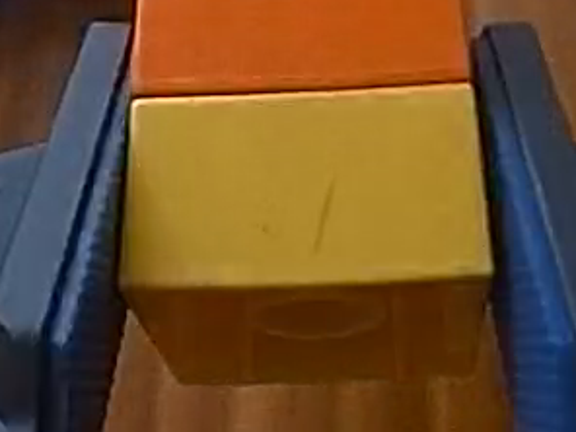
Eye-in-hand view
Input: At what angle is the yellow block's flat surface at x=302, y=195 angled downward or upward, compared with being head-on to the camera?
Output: 20° up
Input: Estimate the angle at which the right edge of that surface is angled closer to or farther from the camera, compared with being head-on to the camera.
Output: 3° closer
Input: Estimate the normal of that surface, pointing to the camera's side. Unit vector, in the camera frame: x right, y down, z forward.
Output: (-0.07, -0.32, -0.94)
